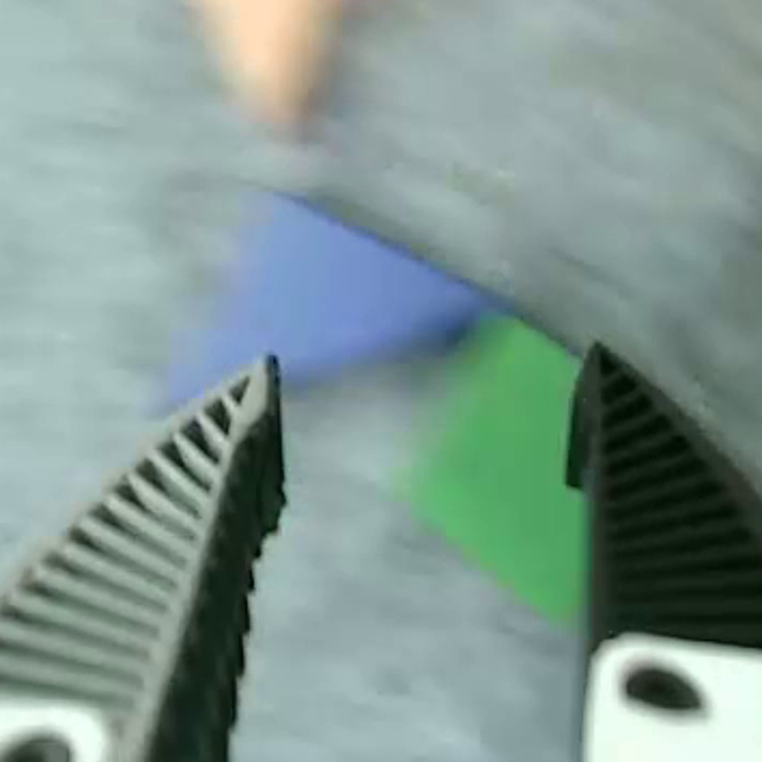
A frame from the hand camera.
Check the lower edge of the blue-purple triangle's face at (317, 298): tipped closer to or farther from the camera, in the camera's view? closer to the camera
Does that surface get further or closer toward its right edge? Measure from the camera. closer
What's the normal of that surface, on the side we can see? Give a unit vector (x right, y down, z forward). [-0.32, -0.10, -0.94]
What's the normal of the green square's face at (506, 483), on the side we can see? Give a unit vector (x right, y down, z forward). [-0.33, -0.08, -0.94]
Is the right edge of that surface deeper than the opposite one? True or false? false
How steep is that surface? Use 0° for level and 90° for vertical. 2 degrees
